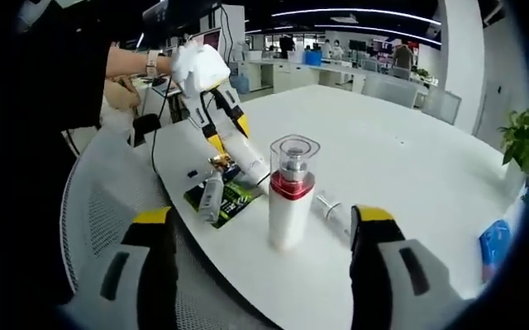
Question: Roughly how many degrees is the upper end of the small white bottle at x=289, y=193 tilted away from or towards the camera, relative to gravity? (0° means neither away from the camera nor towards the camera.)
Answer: 6° away.

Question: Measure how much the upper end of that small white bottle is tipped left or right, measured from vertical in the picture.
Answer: 5° right.

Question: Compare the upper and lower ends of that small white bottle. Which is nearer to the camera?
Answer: Upper.

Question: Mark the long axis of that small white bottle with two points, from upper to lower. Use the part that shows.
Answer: x=293, y=135 and x=283, y=250

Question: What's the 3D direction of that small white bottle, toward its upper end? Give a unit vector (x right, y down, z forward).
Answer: x=-0.02, y=-0.85, z=-0.52

